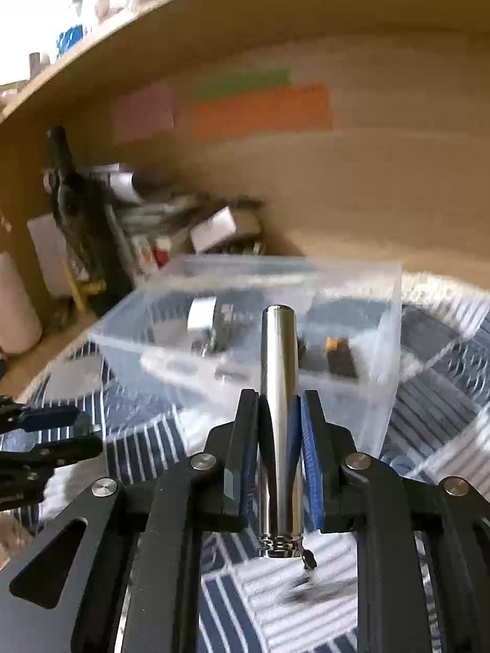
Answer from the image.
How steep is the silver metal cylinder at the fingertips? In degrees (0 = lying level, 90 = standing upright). 21 deg
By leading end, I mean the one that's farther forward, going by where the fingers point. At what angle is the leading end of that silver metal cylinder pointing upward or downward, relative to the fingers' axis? Up by 43 deg
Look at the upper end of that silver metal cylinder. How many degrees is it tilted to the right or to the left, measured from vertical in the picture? 0 deg
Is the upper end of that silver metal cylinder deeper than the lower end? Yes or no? Yes
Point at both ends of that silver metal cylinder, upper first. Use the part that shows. (279, 305) and (280, 557)
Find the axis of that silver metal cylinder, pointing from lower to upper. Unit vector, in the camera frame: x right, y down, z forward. [0.05, -0.85, 0.53]
